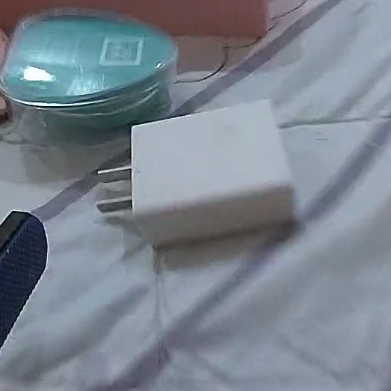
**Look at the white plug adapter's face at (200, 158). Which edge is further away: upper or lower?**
Upper.

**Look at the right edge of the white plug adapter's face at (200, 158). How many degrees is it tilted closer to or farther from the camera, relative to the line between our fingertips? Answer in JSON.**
{"direction": "closer", "degrees": 7}

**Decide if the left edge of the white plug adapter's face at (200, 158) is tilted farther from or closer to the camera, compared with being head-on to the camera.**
Farther.

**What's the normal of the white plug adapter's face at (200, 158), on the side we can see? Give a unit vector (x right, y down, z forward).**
[-0.18, -0.53, -0.83]

